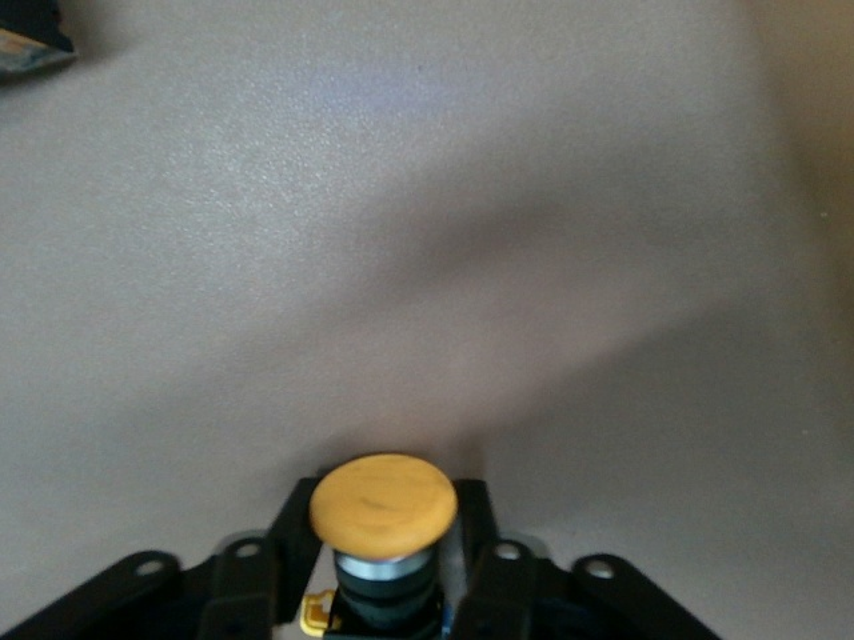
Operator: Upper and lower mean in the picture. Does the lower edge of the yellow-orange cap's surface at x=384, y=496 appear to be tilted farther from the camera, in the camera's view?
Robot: No
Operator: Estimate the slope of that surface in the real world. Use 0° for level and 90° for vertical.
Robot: 76 degrees
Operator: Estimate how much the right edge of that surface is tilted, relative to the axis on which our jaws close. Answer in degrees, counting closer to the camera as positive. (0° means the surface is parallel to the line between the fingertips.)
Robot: 2
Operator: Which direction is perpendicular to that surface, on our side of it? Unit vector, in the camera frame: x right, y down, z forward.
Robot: [-0.05, -0.88, -0.48]
